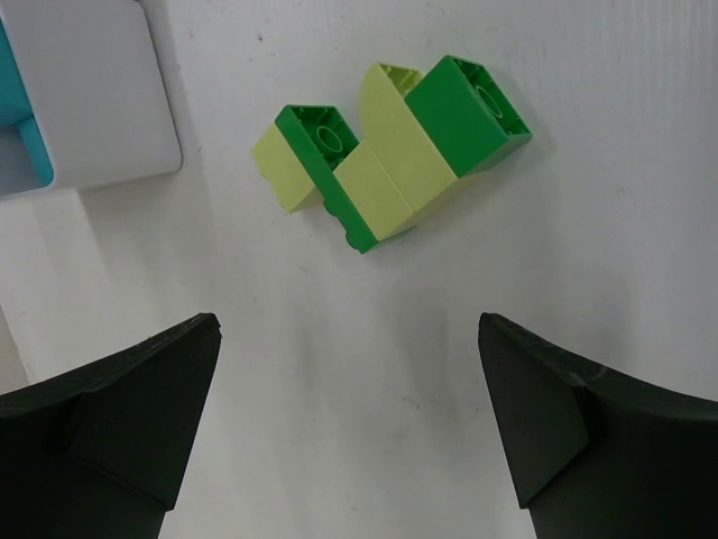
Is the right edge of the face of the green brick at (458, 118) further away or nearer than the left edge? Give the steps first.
Normal (right, down, forward): [-0.53, 0.28, -0.80]
Result: nearer
